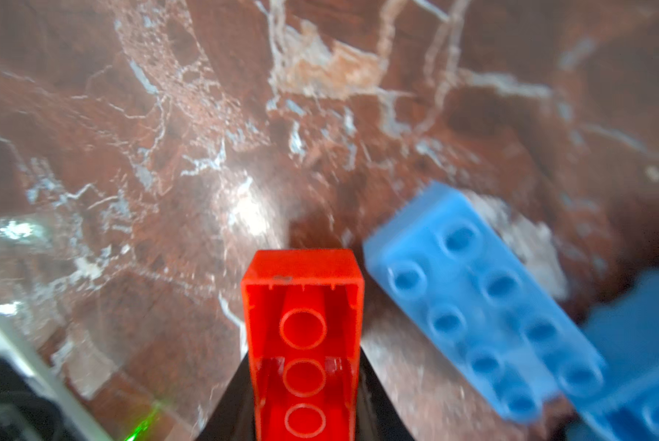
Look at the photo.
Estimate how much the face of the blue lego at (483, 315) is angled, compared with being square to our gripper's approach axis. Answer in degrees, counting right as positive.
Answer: -12
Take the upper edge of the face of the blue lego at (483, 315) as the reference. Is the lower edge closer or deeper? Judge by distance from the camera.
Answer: Deeper
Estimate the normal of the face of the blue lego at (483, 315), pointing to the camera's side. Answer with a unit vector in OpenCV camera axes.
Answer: [-0.09, 0.27, -0.96]
